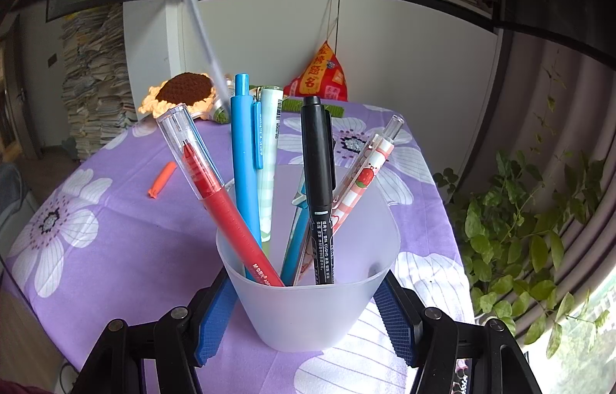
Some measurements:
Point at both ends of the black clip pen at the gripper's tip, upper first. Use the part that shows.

column 314, row 96 and column 323, row 284

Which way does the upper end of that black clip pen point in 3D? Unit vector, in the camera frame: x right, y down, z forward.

[-0.06, -0.98, -0.19]

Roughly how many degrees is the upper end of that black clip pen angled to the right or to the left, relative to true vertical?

10° left

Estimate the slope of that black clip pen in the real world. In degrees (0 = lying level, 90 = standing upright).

61°

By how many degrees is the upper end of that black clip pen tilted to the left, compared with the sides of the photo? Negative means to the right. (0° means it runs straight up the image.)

3

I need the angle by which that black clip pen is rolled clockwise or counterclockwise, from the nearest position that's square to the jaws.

3° CCW

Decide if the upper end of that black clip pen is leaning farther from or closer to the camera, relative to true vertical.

Farther

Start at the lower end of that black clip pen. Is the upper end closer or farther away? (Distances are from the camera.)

Closer

